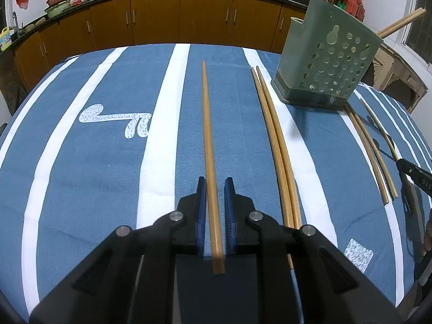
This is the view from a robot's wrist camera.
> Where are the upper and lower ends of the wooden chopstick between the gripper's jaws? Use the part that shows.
(203, 61) and (219, 274)
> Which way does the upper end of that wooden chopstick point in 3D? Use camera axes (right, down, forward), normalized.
x=-0.08, y=-0.85, z=0.51
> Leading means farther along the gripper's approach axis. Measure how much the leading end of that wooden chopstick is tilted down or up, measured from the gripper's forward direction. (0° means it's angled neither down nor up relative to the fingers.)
37° up
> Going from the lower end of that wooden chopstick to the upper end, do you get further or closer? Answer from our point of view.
further
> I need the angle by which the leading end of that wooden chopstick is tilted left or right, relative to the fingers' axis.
5° left
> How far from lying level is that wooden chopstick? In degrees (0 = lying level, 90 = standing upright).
0°
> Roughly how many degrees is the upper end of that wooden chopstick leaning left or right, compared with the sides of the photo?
4° left
